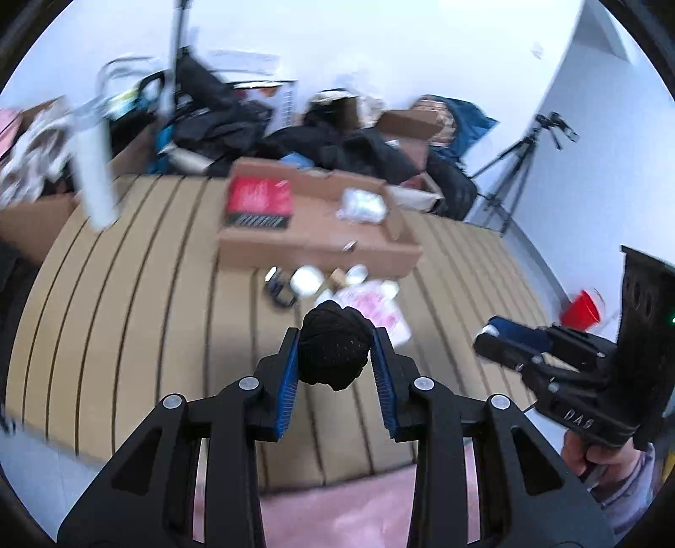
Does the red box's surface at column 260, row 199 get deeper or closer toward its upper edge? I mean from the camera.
deeper
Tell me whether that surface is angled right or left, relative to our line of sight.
right
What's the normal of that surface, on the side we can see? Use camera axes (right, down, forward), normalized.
x=0.30, y=-0.60, z=-0.74
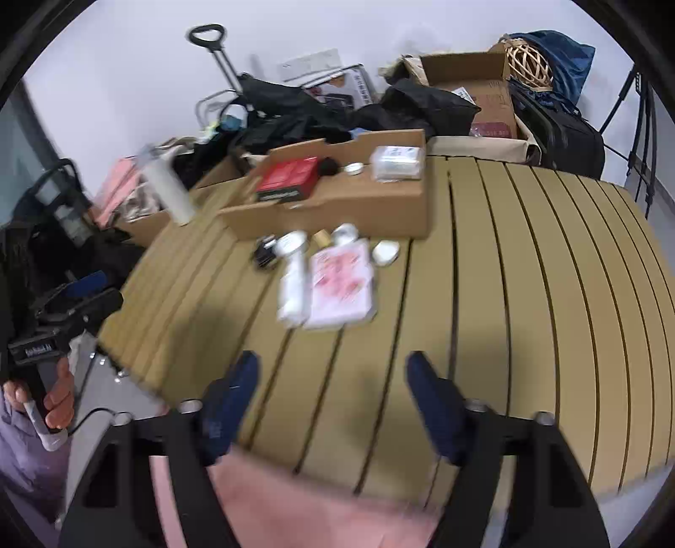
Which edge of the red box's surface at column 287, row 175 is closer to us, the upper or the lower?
the lower edge
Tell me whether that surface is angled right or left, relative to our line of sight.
left
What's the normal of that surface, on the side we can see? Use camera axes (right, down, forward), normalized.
x=-0.27, y=-0.59, z=-0.77
